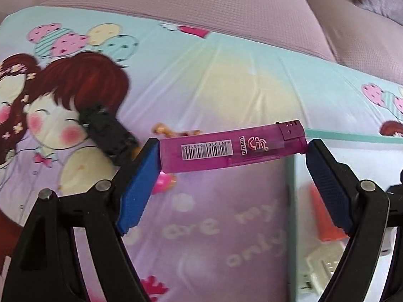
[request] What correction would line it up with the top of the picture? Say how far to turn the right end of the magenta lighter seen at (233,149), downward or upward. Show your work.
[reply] Ends: right (305,135); left (160,158)
Result: Turn it downward by 9°.
